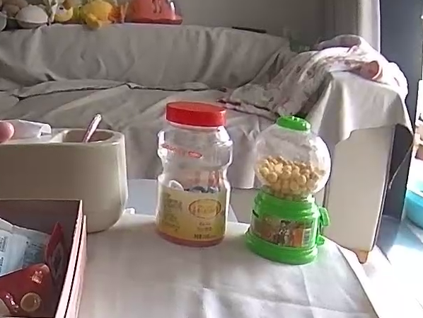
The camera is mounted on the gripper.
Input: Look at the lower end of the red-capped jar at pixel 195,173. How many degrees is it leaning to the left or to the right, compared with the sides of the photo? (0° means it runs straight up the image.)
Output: 4 deg left
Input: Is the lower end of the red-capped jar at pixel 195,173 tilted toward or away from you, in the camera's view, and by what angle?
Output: 7 deg away
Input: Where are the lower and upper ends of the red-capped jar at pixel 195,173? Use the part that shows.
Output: 190,245 and 199,102
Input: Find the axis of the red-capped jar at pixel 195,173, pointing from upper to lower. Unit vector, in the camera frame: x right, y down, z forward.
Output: (-0.10, 0.99, 0.09)
